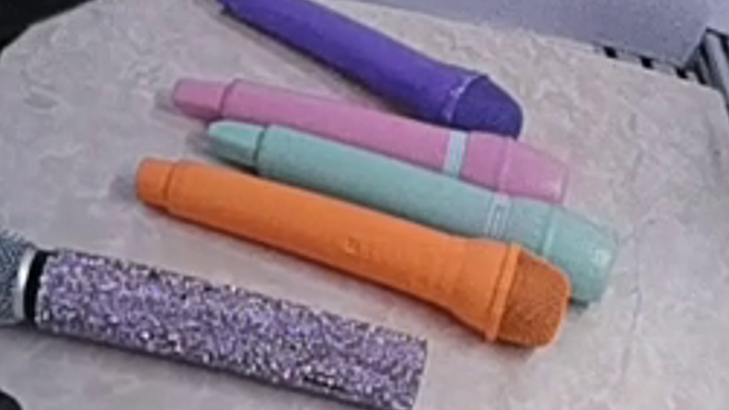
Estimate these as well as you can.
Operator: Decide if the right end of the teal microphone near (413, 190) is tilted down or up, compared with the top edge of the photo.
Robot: Down.
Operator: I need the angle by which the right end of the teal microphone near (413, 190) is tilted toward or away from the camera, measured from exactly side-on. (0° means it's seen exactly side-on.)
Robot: Toward the camera by 13°.
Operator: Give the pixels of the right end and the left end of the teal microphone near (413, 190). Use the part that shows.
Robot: (615, 259) and (208, 135)
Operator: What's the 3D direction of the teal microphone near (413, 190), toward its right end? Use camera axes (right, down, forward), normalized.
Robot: (0.94, 0.25, -0.25)
